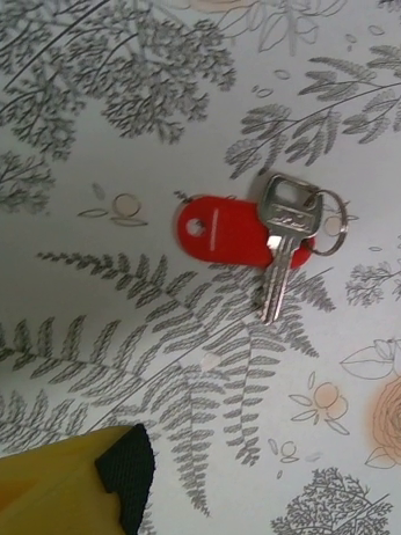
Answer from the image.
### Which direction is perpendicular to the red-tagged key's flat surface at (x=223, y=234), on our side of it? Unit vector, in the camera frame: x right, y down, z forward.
x=0.11, y=0.03, z=-0.99

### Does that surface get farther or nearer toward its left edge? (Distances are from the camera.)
Nearer

